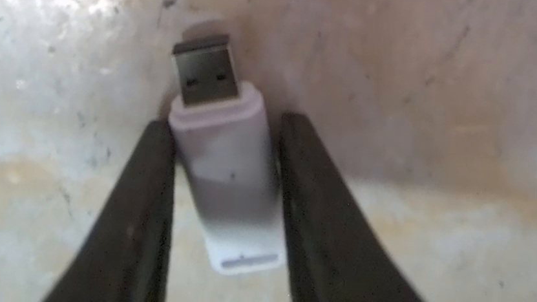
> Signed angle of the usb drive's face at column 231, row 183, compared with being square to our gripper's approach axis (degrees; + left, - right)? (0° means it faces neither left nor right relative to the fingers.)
-1
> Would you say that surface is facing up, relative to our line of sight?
No
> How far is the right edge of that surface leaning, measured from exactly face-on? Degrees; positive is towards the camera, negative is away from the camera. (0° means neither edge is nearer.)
-3
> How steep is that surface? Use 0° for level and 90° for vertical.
2°
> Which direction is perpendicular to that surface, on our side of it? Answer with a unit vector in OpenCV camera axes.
x=0.10, y=0.68, z=-0.72
